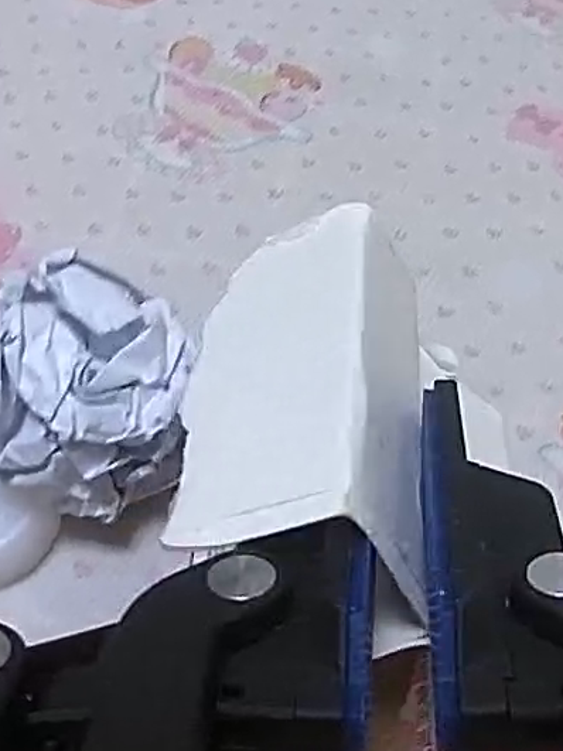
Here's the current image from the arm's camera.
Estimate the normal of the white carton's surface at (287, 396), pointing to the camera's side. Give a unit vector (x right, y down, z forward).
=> (-0.55, -0.65, -0.53)
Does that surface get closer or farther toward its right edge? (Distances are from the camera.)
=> closer
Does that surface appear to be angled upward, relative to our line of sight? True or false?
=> true
